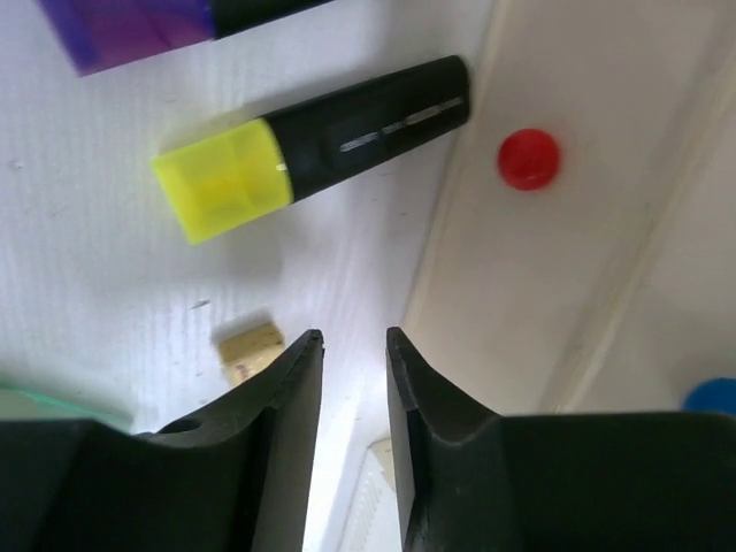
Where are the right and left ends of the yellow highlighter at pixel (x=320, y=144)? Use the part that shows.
(x=471, y=81) and (x=170, y=207)

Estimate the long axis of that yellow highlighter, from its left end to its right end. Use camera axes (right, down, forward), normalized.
[0.82, -0.46, 0.33]

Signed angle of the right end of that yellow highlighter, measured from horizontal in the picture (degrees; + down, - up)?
-23

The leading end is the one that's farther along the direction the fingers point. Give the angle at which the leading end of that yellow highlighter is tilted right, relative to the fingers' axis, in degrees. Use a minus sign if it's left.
56

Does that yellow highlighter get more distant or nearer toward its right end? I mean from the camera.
more distant

